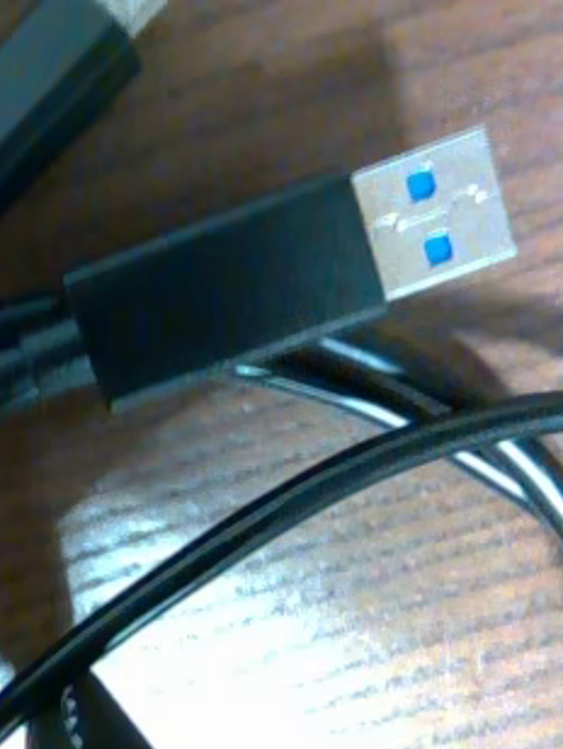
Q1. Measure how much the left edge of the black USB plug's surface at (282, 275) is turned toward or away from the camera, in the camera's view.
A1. 18 degrees toward

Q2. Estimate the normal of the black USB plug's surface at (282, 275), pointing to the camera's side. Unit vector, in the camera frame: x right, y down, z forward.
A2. [0.30, 0.14, -0.94]

